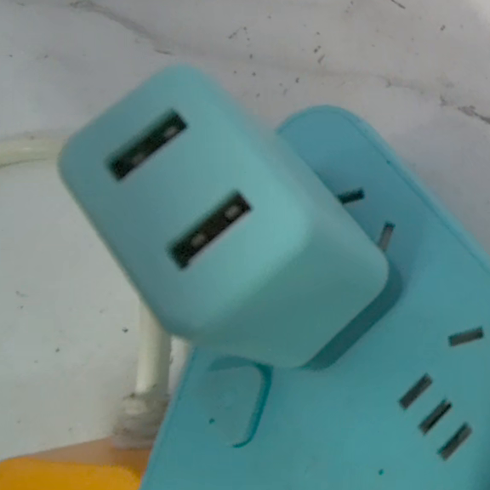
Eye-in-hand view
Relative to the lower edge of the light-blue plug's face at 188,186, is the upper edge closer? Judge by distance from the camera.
No.

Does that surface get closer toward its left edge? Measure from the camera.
No.

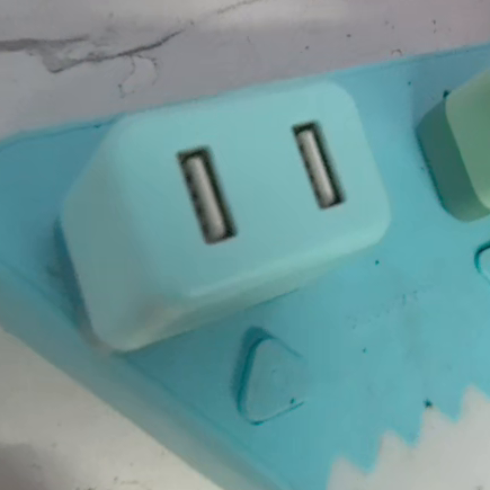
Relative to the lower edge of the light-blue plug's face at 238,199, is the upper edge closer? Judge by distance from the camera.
No.

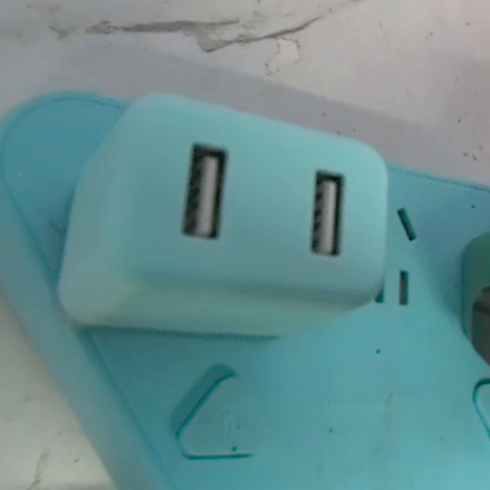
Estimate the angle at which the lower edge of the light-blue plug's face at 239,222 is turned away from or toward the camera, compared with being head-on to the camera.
Toward the camera by 6 degrees.

